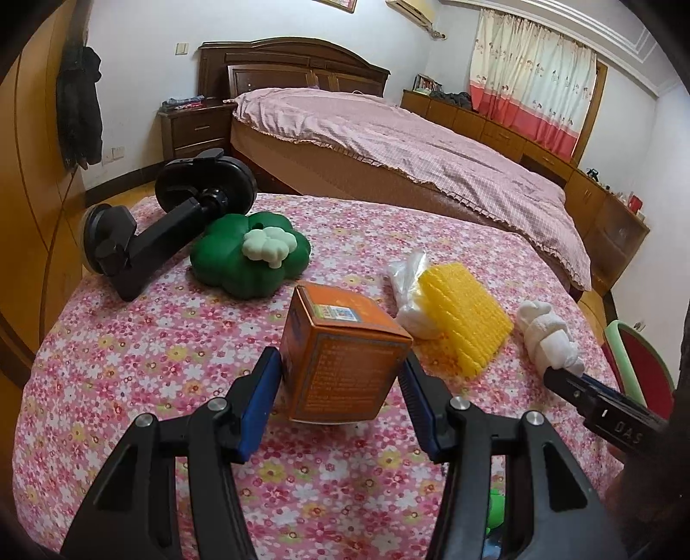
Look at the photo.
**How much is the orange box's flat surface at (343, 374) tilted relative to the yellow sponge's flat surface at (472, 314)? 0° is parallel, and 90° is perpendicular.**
51 degrees

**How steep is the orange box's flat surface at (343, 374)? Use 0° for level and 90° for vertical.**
62 degrees

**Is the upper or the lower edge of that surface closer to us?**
The upper edge

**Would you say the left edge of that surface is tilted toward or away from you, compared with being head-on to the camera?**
Toward me

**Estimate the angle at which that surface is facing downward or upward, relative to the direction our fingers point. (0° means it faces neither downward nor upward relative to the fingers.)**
Downward by 2 degrees

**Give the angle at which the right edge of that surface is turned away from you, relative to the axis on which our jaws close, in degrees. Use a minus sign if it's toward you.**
14

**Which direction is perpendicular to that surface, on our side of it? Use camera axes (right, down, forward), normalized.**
[0.27, 0.28, -0.92]

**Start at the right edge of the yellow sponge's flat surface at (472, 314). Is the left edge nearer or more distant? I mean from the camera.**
Nearer

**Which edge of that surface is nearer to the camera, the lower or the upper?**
The lower edge

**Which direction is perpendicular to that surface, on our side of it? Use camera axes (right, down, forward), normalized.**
[0.50, -0.52, -0.69]

